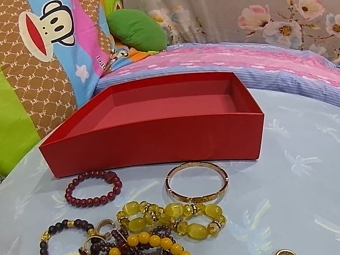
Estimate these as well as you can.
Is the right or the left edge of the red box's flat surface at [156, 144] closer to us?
The right edge.
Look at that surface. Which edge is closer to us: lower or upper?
The upper edge.
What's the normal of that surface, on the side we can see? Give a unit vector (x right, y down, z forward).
x=-0.11, y=0.46, z=-0.88
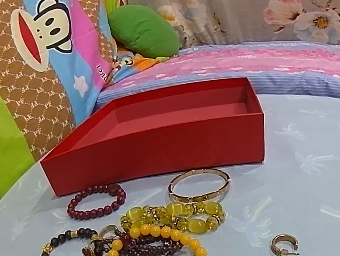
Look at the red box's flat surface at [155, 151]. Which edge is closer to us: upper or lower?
The upper edge.
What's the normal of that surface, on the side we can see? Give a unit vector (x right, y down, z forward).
x=-0.15, y=0.38, z=-0.91
